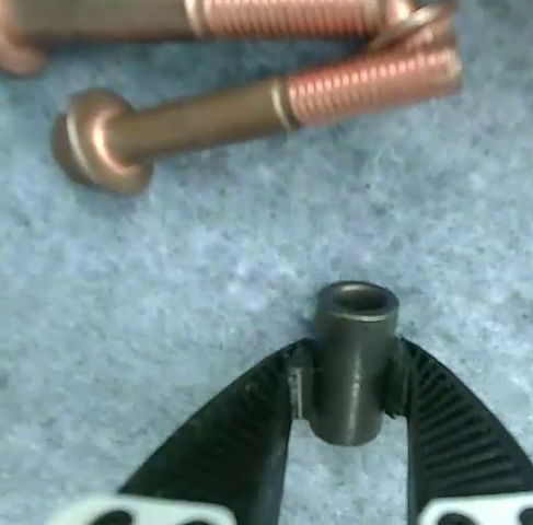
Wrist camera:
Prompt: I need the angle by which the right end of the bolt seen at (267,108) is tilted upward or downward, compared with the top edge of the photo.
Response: up by 13 degrees

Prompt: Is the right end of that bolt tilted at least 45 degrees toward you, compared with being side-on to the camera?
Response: no

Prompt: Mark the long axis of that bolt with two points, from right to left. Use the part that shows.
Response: (461,63) and (55,157)

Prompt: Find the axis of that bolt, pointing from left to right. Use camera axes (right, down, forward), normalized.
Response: [0.89, -0.13, -0.44]

